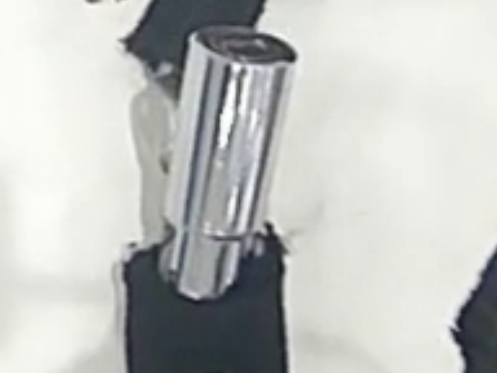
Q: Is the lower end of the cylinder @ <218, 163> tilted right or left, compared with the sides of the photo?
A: Left.
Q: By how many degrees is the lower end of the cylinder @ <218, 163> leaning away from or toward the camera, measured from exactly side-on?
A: Away by 25°.
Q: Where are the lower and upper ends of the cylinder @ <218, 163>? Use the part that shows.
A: <194, 301> and <241, 27>
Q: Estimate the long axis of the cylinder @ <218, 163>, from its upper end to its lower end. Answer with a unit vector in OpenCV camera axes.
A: [-0.17, 0.89, 0.43]
